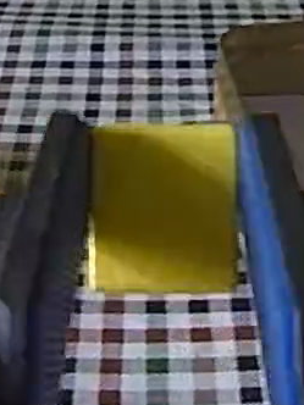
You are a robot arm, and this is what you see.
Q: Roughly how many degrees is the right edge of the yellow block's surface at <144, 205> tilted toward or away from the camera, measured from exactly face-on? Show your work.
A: Normal (right, down, forward): (0.01, 0.40, -0.91)
Result: 0°
